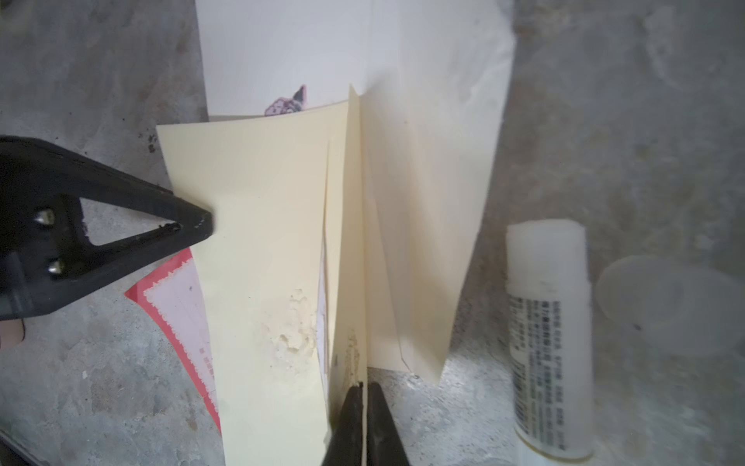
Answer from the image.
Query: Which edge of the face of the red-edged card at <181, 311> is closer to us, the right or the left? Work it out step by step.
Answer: Normal (right, down, forward): x=-0.18, y=0.16, z=-0.97
Result: The right edge
